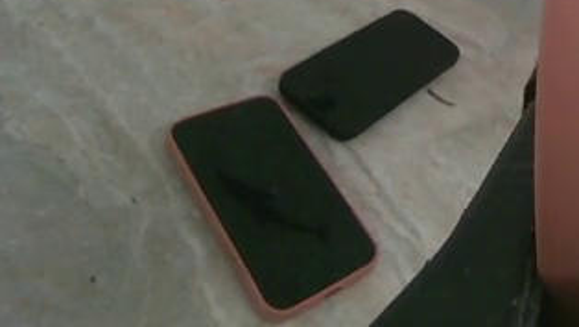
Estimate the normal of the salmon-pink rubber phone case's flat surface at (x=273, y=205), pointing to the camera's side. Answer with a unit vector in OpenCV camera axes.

(0.16, -0.62, -0.77)

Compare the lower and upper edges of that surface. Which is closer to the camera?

the lower edge

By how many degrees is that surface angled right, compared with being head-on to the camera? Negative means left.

10

